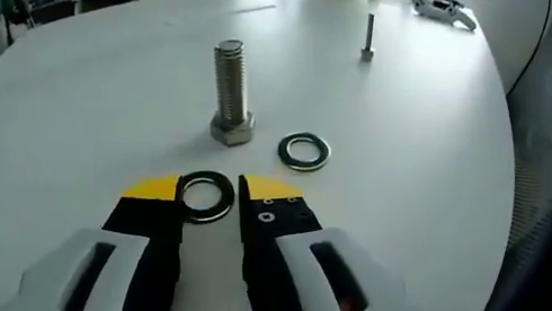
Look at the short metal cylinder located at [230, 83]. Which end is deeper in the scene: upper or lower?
Lower
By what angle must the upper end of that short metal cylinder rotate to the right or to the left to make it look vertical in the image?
Turn it 5 deg right
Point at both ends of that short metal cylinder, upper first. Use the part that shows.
[226, 40] and [234, 126]
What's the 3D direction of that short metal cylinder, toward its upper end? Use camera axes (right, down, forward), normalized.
x=0.04, y=-0.71, z=-0.71
